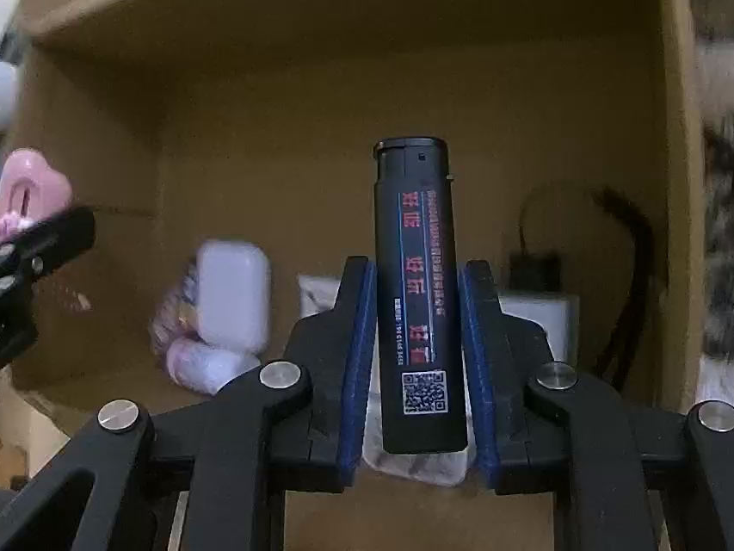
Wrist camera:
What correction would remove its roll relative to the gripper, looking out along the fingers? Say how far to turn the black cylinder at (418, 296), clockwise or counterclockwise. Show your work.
Ends: upper (410, 137); lower (427, 453)
Axis, lower to upper (right, down, forward): [-0.02, -0.98, 0.22]
Fingers: [0.09, -0.49, 0.87]
Result: Turn it clockwise by 4 degrees.

